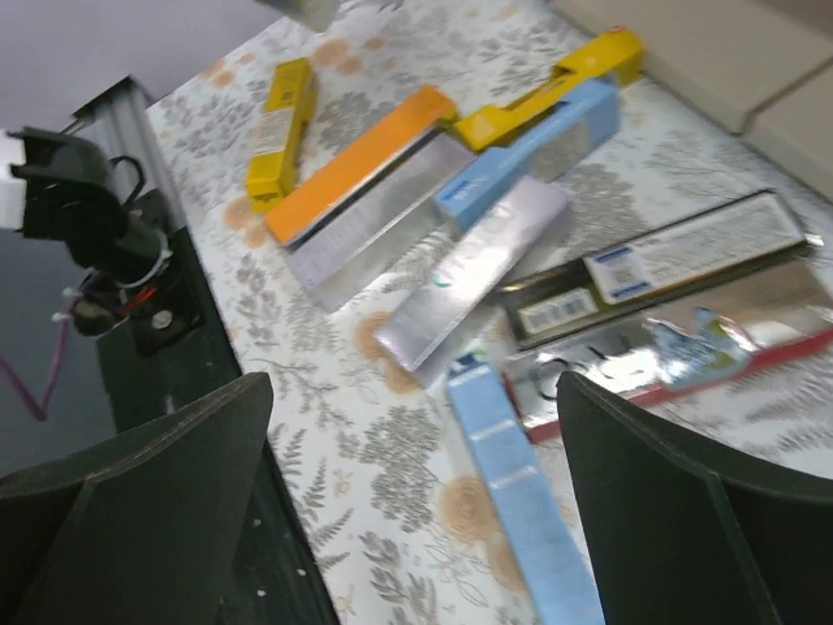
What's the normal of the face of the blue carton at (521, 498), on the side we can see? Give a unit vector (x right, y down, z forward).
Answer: x=-0.28, y=-0.42, z=-0.86
